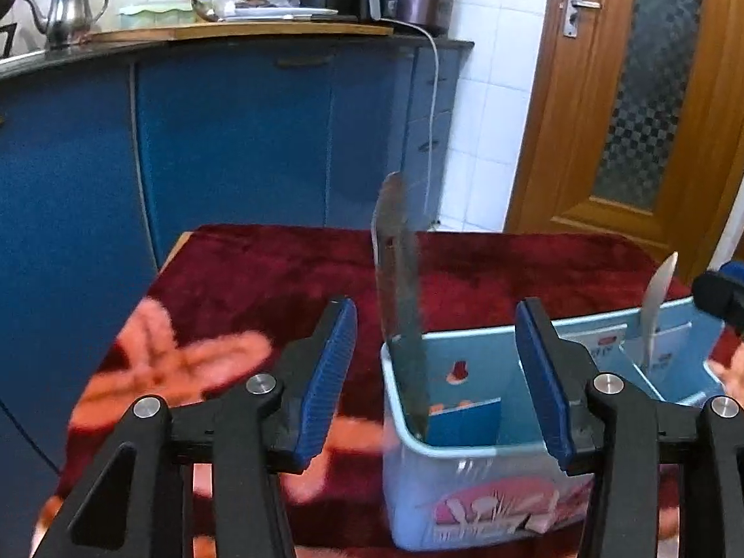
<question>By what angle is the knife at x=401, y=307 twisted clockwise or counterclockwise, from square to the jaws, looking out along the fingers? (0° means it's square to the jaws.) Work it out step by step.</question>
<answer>Ends: upper x=386, y=173; lower x=420, y=440
Axis, lower to upper (right, down, forward): (-0.12, -0.96, -0.26)
Fingers: (0.14, -0.44, 0.88)
Result: Counterclockwise by 6°.</answer>
